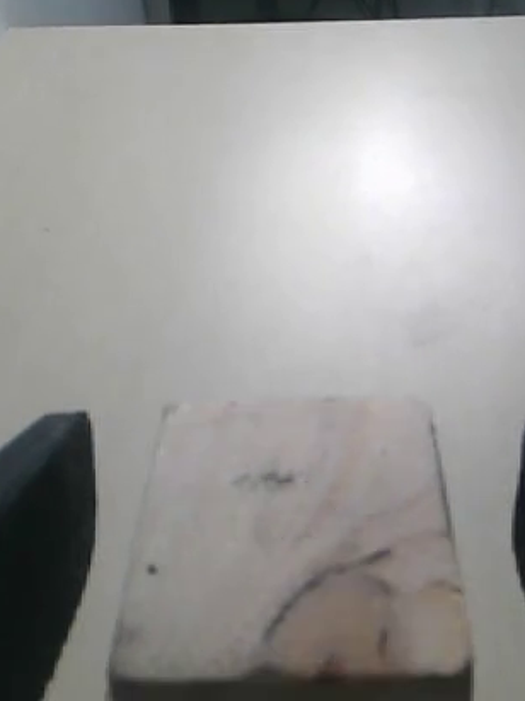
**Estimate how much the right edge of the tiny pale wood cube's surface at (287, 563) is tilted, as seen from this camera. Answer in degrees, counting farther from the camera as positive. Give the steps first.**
Normal (right, down, forward): x=-0.07, y=-0.71, z=-0.70
Result: -4

